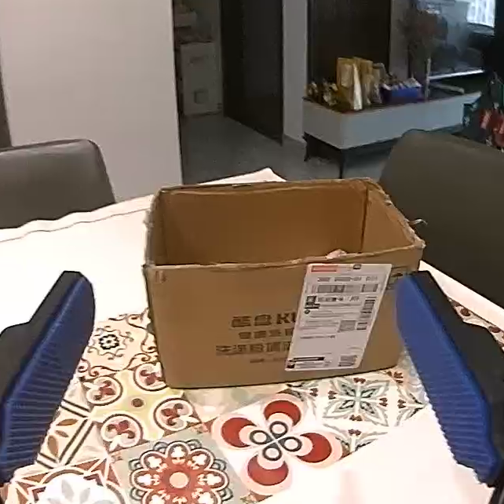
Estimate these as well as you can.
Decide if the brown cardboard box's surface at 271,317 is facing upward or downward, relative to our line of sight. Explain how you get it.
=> Normal (right, down, forward): x=0.10, y=0.55, z=-0.83
Result: Down
